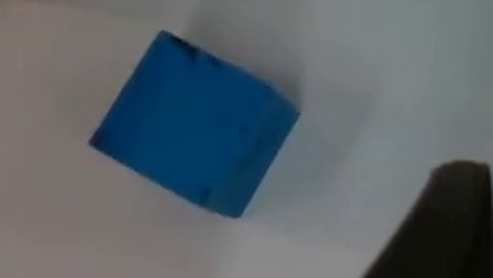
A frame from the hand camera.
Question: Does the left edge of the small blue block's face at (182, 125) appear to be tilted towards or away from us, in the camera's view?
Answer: away

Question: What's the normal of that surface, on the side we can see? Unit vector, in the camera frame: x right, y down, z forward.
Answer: x=-0.22, y=-0.18, z=-0.96

